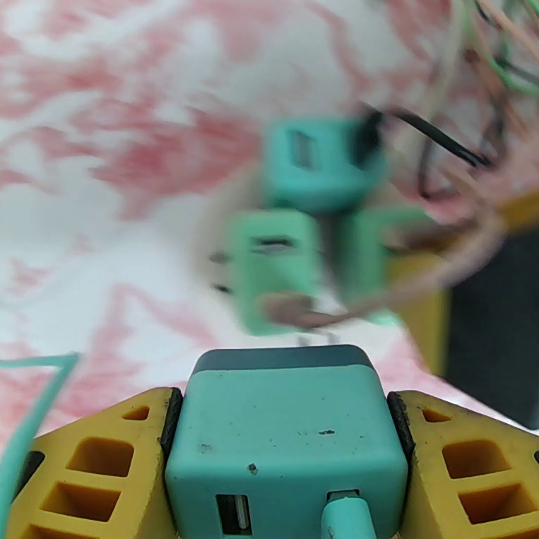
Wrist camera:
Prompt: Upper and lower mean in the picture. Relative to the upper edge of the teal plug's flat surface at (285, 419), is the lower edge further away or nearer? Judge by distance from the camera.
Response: Nearer

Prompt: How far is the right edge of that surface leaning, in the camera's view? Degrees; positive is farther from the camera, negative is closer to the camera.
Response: -3

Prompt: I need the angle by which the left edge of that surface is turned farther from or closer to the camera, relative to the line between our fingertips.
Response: 3 degrees farther from the camera

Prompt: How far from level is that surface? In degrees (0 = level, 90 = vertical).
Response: 66 degrees

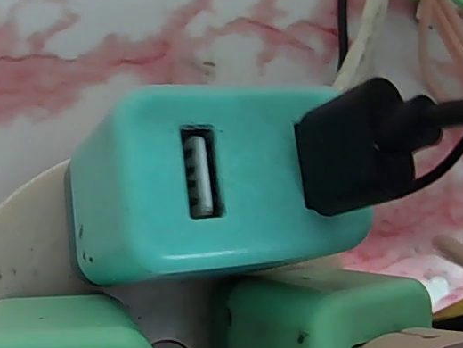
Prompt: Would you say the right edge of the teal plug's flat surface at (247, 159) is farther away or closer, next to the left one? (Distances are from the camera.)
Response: Farther away

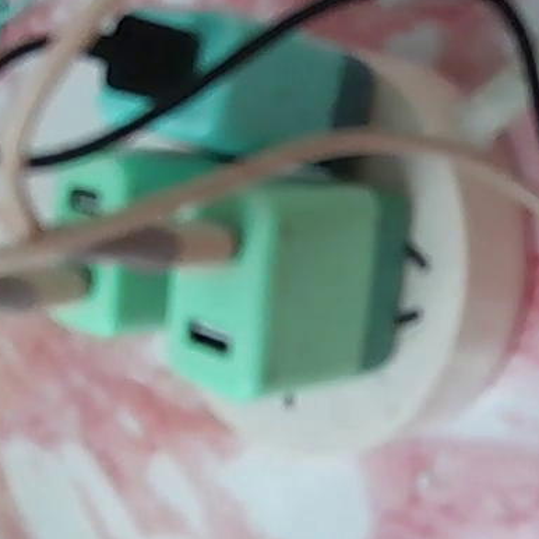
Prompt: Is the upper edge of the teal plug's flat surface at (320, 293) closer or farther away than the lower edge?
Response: Closer

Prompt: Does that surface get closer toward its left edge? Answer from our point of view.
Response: Yes

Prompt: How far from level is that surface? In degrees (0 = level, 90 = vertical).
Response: 88 degrees

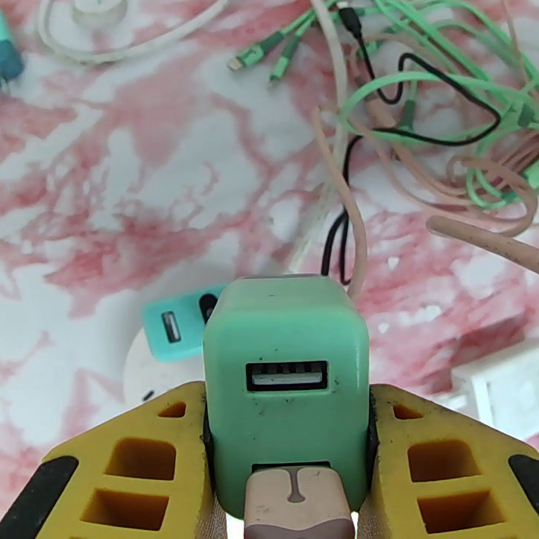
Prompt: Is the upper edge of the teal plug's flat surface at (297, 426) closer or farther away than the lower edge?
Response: Closer

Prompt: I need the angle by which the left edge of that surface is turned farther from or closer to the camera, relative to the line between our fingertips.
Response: 2 degrees farther from the camera

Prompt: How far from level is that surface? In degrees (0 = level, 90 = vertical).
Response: 9 degrees

